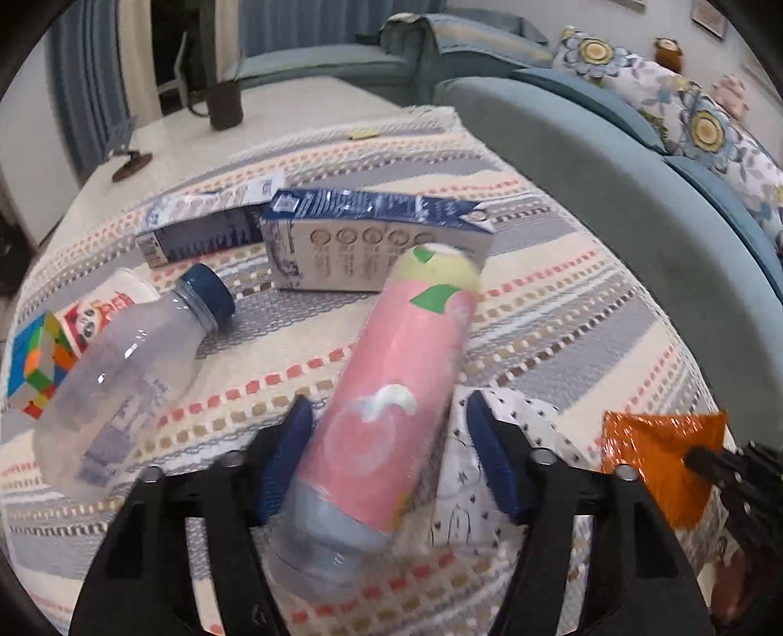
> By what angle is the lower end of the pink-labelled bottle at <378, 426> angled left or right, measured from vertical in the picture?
Left by 24°.
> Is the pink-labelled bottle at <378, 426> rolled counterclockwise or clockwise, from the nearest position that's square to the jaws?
Clockwise.
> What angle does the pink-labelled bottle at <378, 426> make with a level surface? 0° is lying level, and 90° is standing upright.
8°.
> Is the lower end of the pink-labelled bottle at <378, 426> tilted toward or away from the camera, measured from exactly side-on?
Toward.
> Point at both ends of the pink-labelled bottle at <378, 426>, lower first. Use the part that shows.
<298, 596> and <452, 248>
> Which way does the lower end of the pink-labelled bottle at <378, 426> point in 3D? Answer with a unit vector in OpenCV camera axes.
x=-0.38, y=0.81, z=-0.44
